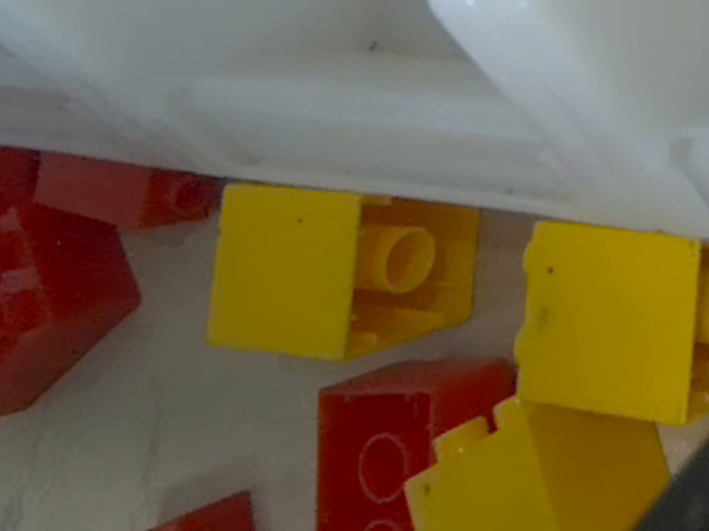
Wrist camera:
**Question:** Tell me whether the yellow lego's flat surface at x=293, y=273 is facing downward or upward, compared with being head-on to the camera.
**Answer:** Downward.

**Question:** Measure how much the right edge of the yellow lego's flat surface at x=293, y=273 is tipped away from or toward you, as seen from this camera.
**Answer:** Toward me by 51°.

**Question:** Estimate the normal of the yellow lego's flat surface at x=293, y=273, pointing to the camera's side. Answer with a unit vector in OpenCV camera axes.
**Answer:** (-0.75, 0.14, -0.65)

